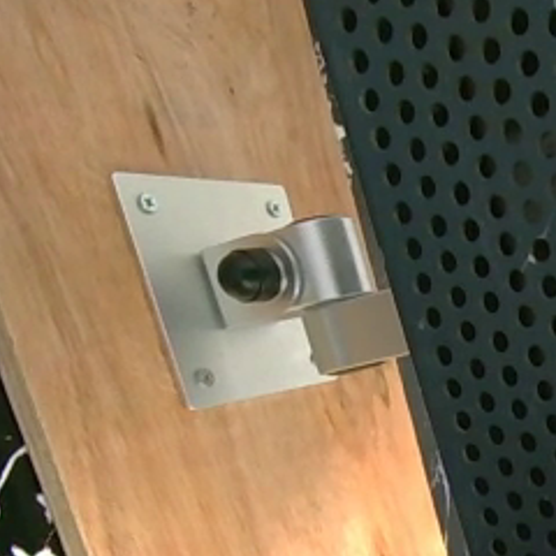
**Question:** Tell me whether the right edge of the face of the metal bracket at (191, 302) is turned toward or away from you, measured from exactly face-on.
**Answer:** away from me

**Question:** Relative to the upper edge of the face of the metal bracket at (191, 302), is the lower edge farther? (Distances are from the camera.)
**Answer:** no

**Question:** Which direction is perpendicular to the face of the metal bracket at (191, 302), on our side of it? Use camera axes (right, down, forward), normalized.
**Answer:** (0.70, -0.25, -0.67)

